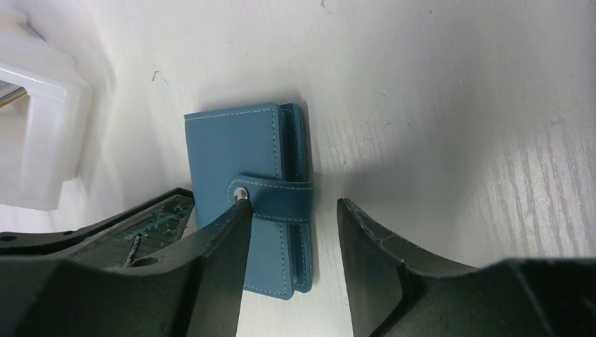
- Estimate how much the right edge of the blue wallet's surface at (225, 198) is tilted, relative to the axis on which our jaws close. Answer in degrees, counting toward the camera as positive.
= 32
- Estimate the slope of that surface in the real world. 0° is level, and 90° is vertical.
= 3 degrees
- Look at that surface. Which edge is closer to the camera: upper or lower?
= upper
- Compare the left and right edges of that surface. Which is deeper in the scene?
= left
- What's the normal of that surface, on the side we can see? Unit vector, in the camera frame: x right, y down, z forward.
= x=-0.52, y=0.12, z=-0.84
